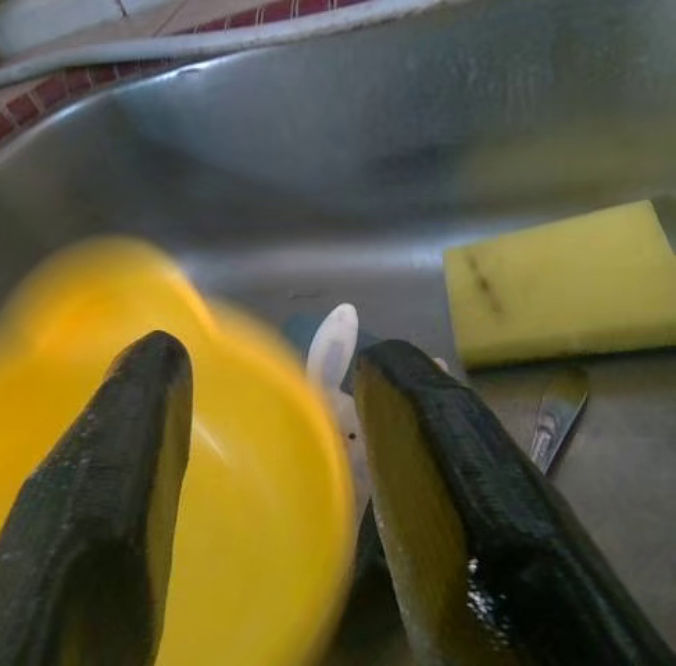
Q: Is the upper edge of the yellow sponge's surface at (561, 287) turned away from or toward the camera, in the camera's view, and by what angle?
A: Away from the camera by 31°
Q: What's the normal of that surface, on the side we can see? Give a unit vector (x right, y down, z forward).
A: (-0.33, -0.45, -0.83)
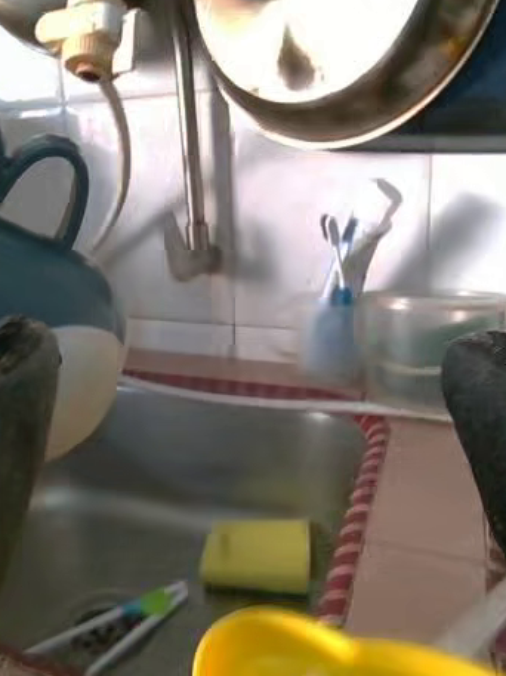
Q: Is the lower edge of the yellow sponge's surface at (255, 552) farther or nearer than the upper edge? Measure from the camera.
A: Nearer
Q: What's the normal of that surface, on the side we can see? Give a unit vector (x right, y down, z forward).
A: (-0.14, -0.85, -0.51)
